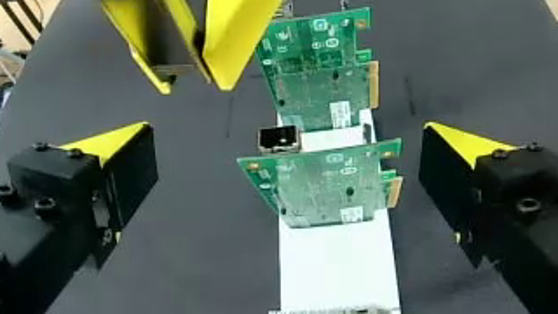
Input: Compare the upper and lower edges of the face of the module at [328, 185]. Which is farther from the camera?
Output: The lower edge.
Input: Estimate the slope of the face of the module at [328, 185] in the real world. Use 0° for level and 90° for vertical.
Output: 89 degrees.
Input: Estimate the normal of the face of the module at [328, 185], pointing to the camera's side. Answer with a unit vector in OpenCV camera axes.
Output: x=0.02, y=0.91, z=-0.42
